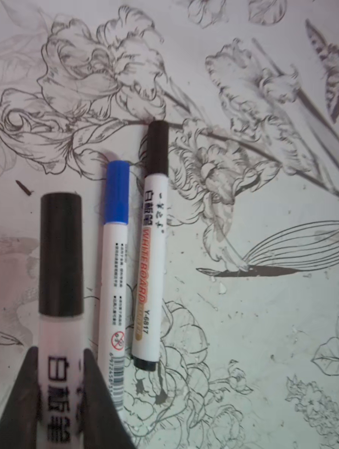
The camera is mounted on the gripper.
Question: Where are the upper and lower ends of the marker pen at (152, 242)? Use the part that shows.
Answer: (159, 120) and (145, 370)

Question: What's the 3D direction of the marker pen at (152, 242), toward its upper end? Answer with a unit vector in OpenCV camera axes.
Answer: [0.05, -0.98, 0.21]

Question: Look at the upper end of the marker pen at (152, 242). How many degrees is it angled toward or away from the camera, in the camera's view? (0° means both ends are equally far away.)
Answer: away by 10°

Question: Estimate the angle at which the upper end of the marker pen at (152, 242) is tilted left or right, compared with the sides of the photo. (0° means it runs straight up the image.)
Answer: right by 3°

